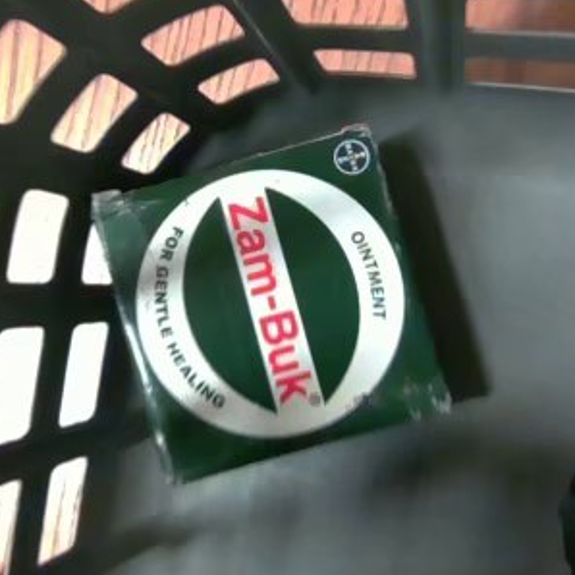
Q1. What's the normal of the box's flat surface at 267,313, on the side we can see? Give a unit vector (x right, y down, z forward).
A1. x=0.03, y=-0.10, z=-0.99

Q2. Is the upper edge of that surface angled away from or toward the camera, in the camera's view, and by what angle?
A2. Away by 3 deg.

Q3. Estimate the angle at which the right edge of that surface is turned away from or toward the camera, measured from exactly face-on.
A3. 0 deg.

